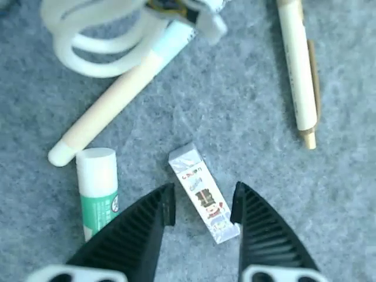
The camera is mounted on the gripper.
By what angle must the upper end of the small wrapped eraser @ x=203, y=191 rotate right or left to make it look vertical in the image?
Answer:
Turn it right by 28°.
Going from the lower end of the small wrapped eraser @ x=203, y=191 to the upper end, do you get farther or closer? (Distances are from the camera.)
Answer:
Closer.
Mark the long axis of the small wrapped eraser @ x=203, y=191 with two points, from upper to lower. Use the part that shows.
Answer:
x=180, y=147 and x=229, y=240
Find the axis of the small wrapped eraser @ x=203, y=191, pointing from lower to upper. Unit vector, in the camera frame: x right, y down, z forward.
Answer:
(-0.44, -0.86, -0.27)
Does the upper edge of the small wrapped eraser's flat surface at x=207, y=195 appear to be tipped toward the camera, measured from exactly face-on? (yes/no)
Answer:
Yes.
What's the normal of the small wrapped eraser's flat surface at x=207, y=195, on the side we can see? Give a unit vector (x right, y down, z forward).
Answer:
(0.06, 0.28, -0.96)
